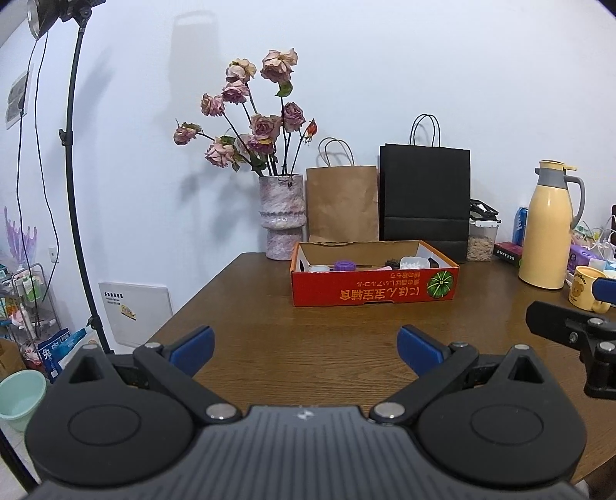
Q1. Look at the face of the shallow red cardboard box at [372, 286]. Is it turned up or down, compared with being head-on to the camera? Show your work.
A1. Normal (right, down, forward): (-0.01, 0.31, -0.95)
Result: Down

